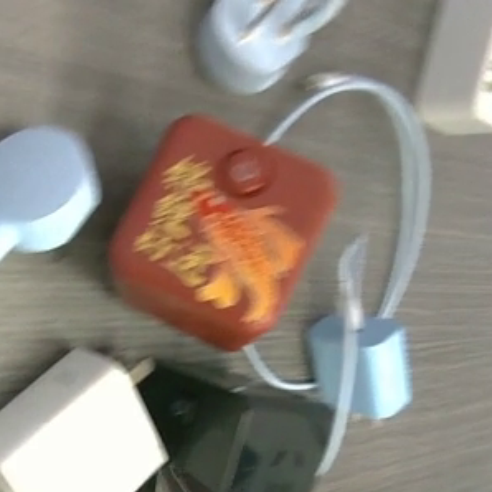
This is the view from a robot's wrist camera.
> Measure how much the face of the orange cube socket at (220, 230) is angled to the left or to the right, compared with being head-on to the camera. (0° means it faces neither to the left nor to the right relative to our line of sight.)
to the right by 5°
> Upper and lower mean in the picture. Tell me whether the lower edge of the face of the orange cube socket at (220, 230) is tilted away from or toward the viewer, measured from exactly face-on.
toward the viewer
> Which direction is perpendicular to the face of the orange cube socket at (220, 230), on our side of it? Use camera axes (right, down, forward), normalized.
x=0.12, y=-0.26, z=-0.96
